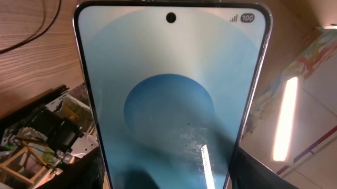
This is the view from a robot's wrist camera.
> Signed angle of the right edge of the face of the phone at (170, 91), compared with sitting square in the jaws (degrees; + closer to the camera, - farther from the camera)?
3
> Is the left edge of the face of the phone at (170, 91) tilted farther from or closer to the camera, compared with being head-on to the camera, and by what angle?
2 degrees farther.
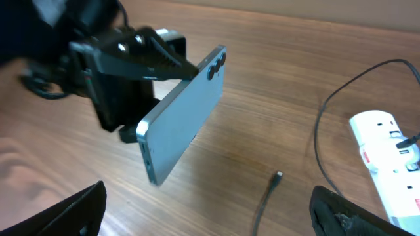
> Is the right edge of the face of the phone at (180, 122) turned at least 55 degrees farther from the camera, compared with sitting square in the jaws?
Yes.
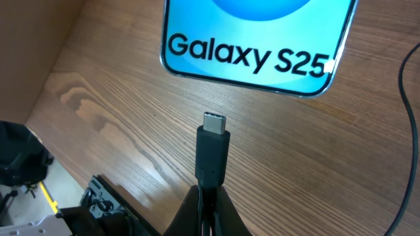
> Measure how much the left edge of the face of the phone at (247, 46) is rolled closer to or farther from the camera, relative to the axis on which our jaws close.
10 degrees farther.
